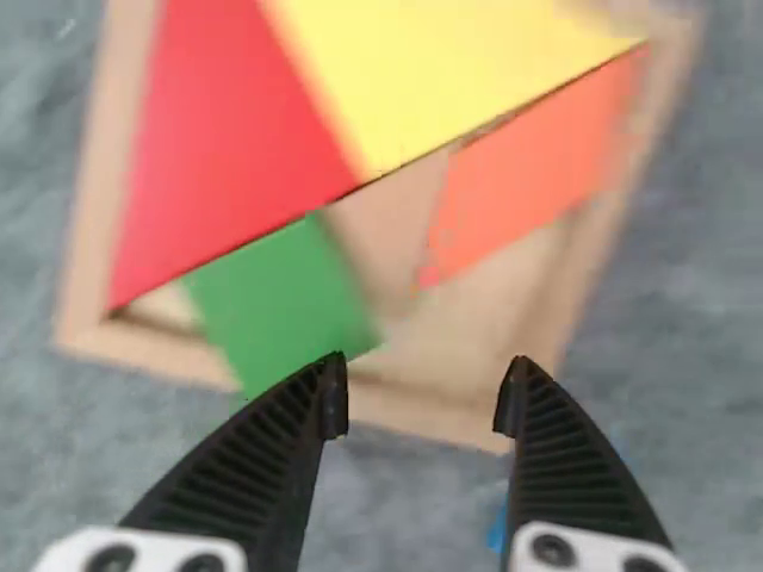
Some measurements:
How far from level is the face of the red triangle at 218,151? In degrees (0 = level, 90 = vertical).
2°.
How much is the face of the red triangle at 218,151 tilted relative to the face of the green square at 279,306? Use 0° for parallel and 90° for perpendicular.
3°.
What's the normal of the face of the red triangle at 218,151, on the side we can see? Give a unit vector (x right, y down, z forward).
x=0.07, y=0.32, z=-0.95
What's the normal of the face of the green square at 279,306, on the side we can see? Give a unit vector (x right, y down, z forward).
x=0.07, y=0.26, z=-0.96
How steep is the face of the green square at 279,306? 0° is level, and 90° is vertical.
3°.
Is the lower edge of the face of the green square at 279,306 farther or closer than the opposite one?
Farther.
